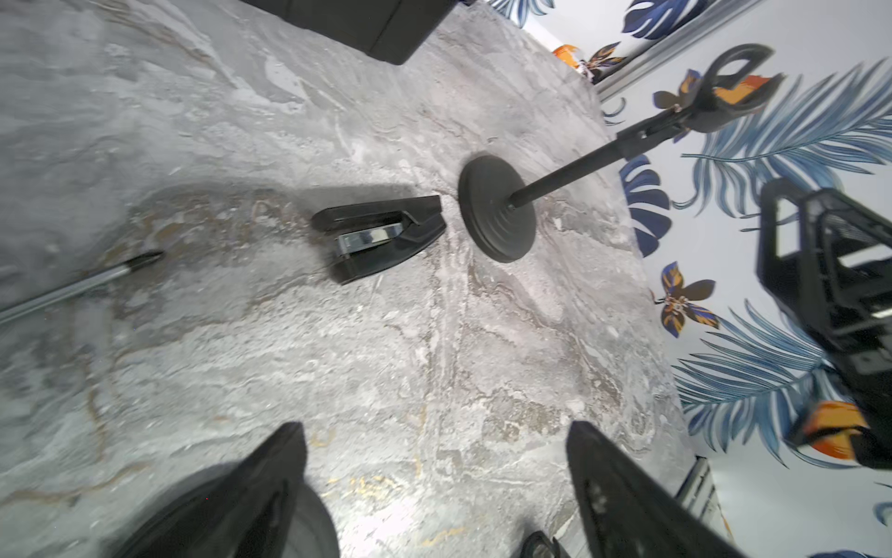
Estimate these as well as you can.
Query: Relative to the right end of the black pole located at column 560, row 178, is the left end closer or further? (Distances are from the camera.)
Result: further
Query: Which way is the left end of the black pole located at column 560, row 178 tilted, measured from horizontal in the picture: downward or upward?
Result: down
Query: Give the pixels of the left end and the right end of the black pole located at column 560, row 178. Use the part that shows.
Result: column 507, row 204 and column 620, row 147
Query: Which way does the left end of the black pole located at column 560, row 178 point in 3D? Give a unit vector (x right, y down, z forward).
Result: (-0.69, 0.23, 0.68)
